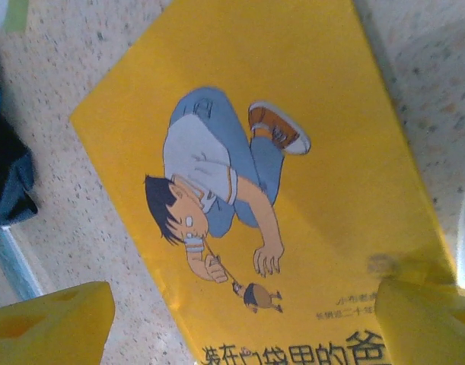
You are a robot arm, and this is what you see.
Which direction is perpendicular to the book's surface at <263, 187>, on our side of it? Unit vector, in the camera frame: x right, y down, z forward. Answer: x=-0.54, y=0.30, z=-0.79
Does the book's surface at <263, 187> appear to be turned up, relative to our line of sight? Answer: No.
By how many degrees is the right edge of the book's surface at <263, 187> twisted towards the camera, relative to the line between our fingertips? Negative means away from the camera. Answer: 31
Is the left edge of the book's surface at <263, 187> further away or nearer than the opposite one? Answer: Further away.
